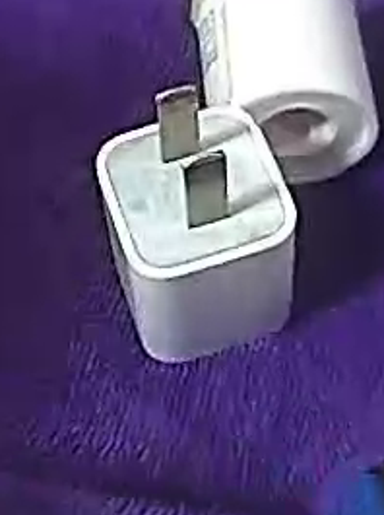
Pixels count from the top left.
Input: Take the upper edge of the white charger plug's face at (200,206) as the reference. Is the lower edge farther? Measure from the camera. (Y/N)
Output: N
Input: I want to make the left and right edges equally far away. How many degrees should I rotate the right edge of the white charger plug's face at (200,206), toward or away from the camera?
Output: Turn it 2 degrees away from the camera
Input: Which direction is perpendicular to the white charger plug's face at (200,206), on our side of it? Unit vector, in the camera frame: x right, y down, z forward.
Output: x=-0.03, y=-0.49, z=-0.87
